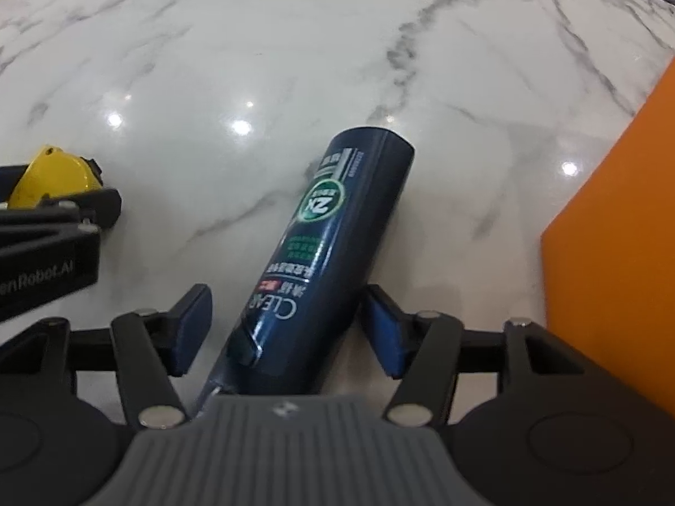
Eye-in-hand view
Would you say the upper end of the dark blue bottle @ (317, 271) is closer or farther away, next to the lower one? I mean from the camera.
farther away
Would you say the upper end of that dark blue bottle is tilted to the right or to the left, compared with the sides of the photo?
to the right
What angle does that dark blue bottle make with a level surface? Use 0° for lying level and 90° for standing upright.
3°
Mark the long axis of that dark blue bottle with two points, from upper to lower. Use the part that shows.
(381, 126) and (247, 413)
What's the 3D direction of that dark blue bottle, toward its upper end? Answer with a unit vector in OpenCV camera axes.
(0.39, -0.86, 0.33)
